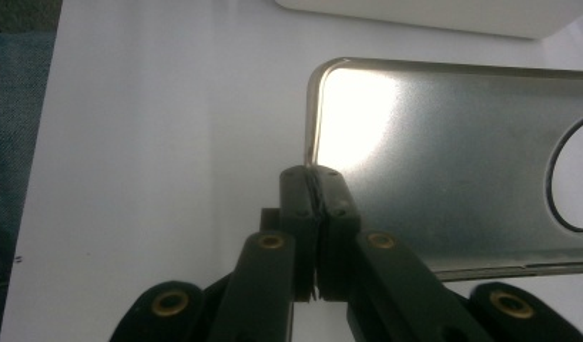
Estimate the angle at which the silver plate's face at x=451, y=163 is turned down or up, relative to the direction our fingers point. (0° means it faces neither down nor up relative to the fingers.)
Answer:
up by 7 deg
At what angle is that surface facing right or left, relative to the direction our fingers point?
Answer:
right by 3 deg
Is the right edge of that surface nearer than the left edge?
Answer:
nope
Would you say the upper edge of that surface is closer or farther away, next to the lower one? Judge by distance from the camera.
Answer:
closer
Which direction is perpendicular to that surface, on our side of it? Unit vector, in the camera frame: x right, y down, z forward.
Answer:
[0.09, 0.20, -0.98]
